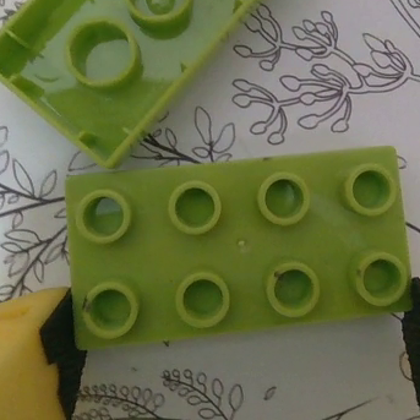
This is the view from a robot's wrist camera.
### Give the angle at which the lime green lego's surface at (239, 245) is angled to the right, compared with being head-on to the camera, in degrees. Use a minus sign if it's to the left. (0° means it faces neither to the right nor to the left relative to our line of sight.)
4

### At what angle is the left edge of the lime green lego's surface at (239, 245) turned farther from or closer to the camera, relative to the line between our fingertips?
4° closer

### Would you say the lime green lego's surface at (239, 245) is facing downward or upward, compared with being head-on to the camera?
down

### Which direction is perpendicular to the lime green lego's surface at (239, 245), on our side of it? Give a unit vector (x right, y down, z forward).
(0.01, 0.09, -1.00)

